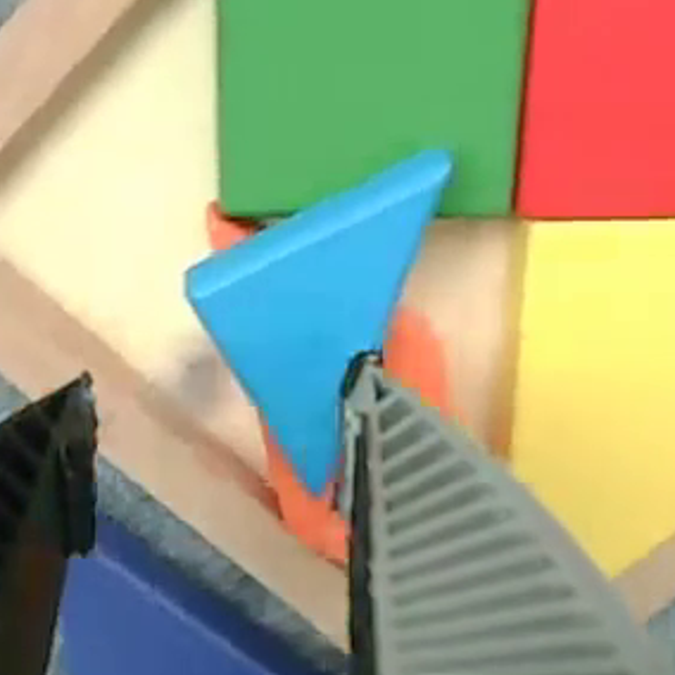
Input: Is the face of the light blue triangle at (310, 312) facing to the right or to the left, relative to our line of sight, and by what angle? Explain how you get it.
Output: Normal (right, down, forward): (0.24, 0.53, -0.81)
Result: Right by 15 degrees.
